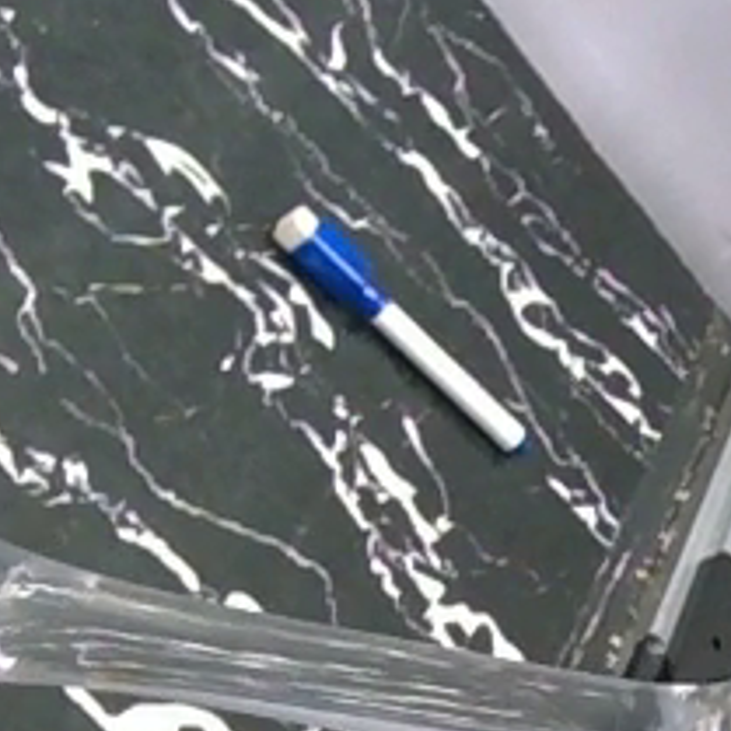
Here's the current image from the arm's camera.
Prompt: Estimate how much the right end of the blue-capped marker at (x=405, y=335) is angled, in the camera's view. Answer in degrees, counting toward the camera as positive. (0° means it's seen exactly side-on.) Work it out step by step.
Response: Ends: right (x=518, y=446); left (x=283, y=216)
Axis, left to right (right, down, forward): (0.69, 0.65, 0.32)
Result: -19

